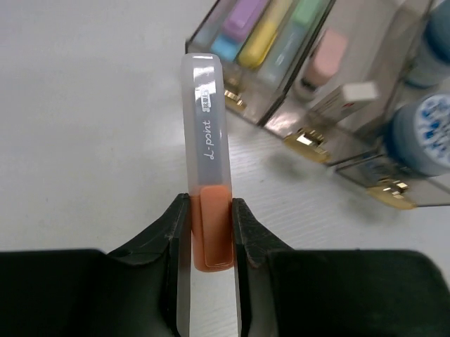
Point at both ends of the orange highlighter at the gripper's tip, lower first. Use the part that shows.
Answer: [215, 271] and [201, 53]
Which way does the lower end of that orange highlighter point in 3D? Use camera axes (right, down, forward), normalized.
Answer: x=0.07, y=0.99, z=-0.13
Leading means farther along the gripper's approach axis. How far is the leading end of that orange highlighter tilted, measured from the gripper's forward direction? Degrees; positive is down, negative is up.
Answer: -32
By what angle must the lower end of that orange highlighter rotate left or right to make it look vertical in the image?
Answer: Turn it left by 4°.
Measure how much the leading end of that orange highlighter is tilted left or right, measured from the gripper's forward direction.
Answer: Left by 5°.
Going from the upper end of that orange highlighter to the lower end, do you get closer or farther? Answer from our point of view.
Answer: Closer.
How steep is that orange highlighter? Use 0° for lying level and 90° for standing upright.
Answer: 3°.
